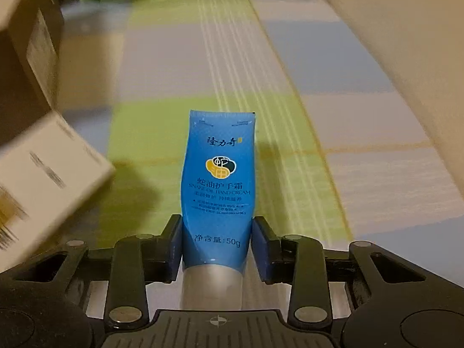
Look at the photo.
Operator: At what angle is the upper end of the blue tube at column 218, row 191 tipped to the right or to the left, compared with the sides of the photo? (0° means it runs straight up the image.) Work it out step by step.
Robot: Ends: upper column 221, row 111; lower column 215, row 271
Result: 2° right
